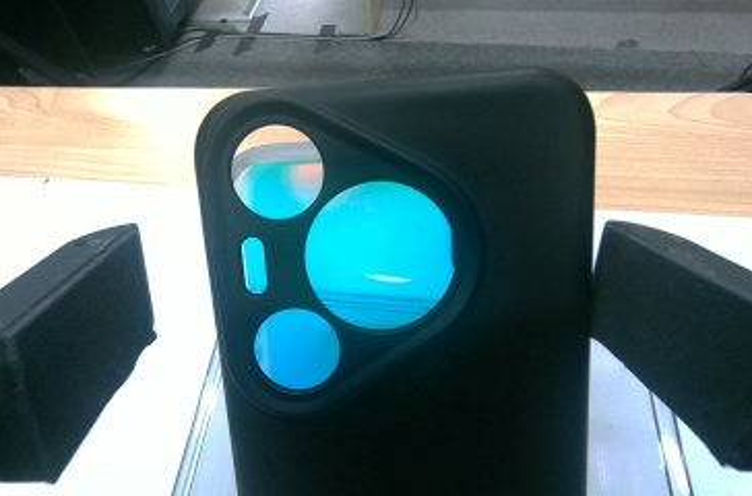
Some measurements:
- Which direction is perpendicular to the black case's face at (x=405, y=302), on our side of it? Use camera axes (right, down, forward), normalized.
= x=0.07, y=0.17, z=-0.98
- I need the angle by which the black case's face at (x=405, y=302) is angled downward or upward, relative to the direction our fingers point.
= up by 8 degrees
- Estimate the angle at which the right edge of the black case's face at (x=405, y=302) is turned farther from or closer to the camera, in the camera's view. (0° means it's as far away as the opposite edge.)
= farther by 8 degrees
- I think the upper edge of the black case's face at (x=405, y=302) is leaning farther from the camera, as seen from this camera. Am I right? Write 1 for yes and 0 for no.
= 0
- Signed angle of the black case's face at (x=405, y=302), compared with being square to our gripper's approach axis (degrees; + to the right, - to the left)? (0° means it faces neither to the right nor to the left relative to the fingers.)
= -1
